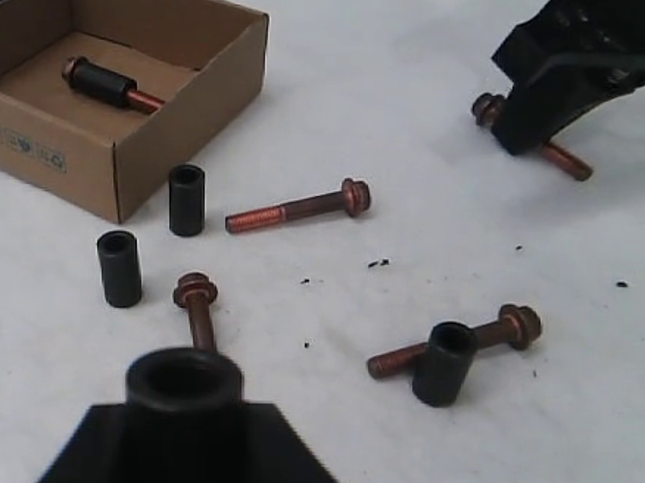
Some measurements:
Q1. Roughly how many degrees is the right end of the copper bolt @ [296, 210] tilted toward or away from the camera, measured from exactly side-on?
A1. Away by 18 degrees.

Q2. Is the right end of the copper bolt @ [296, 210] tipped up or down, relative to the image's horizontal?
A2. Up.

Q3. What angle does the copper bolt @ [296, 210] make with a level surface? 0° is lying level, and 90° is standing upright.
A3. 3 degrees.

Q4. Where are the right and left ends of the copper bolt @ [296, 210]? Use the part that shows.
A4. [370, 193] and [225, 226]

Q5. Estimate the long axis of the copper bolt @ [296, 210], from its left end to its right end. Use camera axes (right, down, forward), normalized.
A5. [0.92, -0.21, 0.33]

